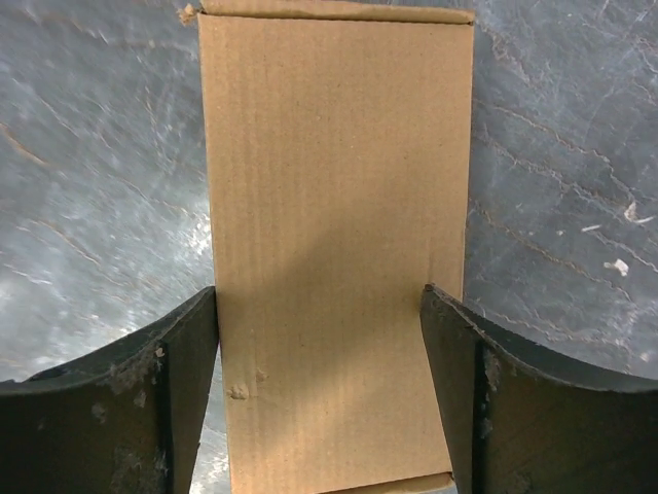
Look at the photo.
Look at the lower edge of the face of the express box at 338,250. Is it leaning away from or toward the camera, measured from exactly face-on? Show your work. Normal (right, down, forward): [0.17, 0.18, -0.97]
Result: away
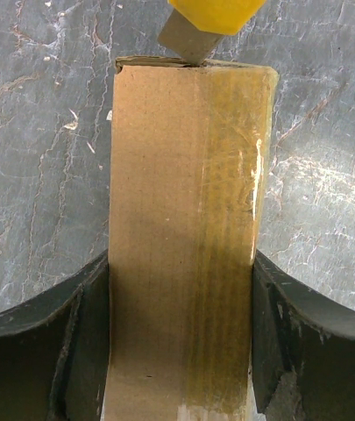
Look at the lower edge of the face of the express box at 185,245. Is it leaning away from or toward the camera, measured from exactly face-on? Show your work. Normal (right, down, forward): [-0.11, 0.08, -0.99]
Result: away
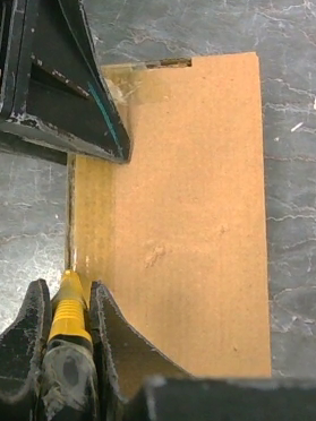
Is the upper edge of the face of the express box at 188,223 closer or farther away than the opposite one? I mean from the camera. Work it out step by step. Normal (right, down, forward): [0.00, -0.17, -0.98]
Result: farther away
